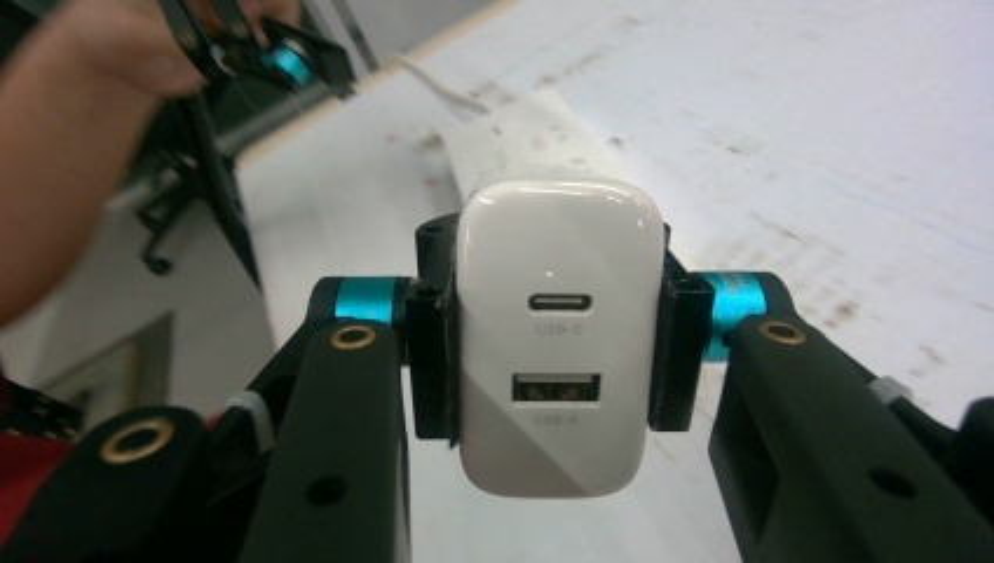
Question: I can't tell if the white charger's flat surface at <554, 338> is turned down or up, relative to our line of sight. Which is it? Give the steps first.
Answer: Normal (right, down, forward): [-0.03, 0.19, -0.98]
Result: down

